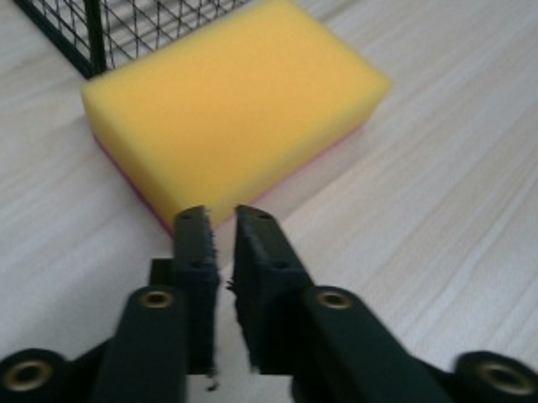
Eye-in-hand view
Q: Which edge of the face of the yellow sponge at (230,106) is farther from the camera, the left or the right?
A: the right edge
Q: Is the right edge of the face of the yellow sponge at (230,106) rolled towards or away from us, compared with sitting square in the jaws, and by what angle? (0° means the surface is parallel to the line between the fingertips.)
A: 4° away from us
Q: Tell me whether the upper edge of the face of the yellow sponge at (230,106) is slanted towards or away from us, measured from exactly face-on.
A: away from us
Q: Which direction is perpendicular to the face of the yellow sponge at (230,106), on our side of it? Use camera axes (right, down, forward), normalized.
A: [0.25, -0.44, -0.86]
